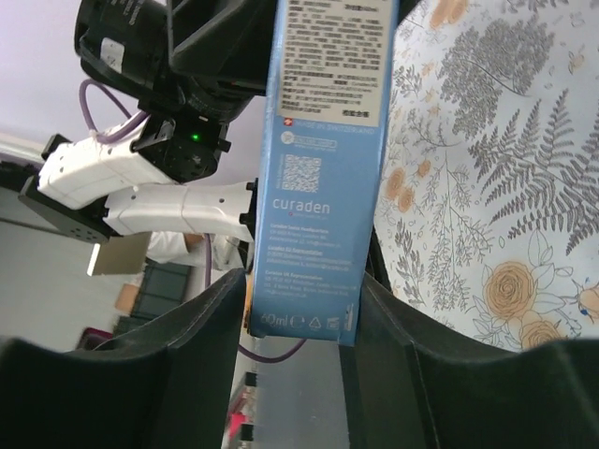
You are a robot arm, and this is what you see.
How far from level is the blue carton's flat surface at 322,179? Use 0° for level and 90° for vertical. 75°
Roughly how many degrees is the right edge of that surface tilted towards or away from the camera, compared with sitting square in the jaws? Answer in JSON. {"direction": "none", "degrees": 0}
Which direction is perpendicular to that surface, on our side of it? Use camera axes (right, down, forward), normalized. x=-0.01, y=0.03, z=-1.00
